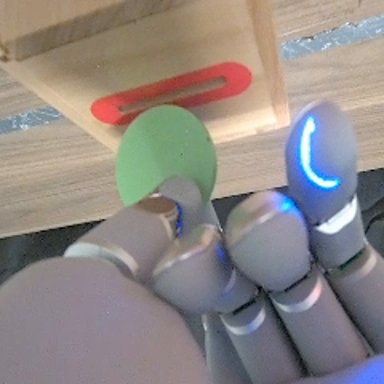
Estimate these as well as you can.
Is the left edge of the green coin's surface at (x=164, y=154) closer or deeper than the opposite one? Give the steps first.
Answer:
Normal (right, down, forward): [-0.33, -0.18, -0.93]
Result: deeper
